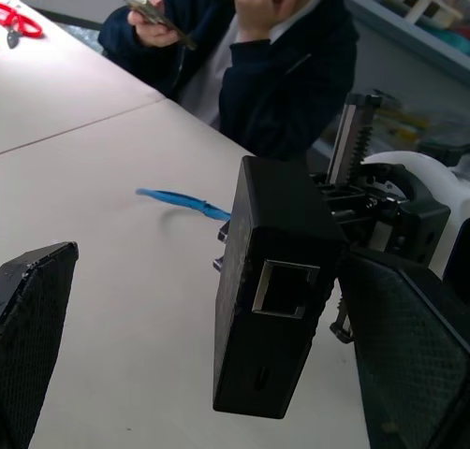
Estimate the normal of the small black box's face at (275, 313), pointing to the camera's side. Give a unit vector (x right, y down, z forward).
[0.11, 0.36, -0.93]

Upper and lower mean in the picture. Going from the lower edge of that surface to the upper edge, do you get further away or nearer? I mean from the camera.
nearer

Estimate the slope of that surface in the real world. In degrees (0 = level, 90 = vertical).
79°

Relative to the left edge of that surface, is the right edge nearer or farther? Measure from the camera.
farther

